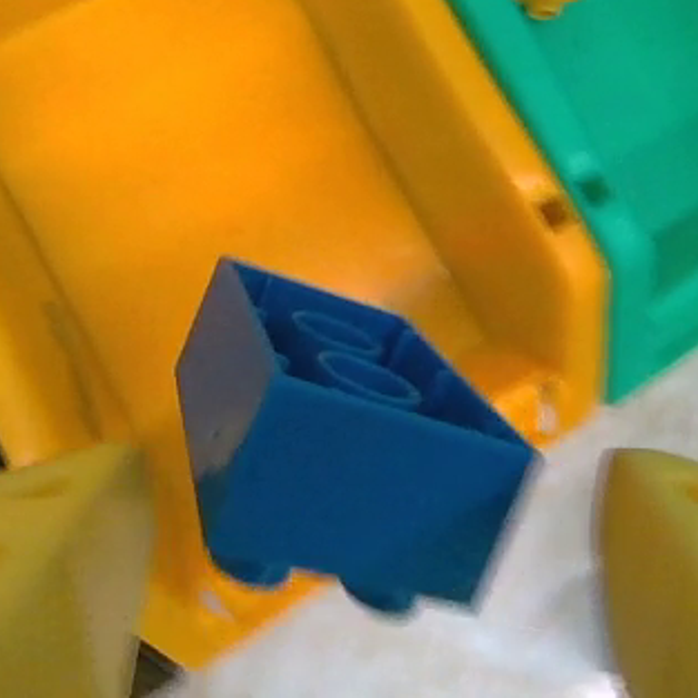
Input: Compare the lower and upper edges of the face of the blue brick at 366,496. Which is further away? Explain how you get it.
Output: Normal (right, down, forward): [0.20, 0.36, -0.91]
Result: the lower edge
